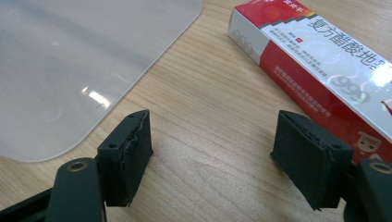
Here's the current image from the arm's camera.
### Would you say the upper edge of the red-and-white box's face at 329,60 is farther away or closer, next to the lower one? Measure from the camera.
Farther away.

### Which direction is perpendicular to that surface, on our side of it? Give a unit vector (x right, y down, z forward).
[-0.02, -0.51, -0.86]

